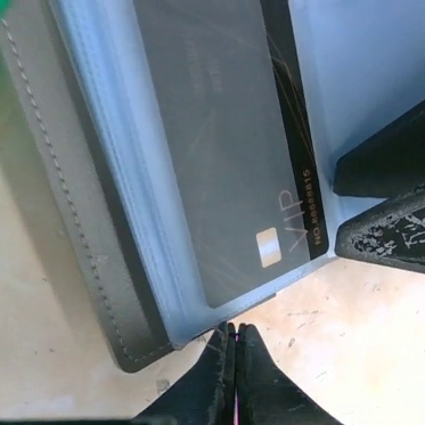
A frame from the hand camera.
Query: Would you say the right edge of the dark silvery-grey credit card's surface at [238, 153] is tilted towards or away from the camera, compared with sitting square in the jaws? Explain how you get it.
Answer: Normal (right, down, forward): [0.54, 0.00, -0.84]
Line between the fingertips: [1.00, 0.00, -0.05]
Result: away from the camera
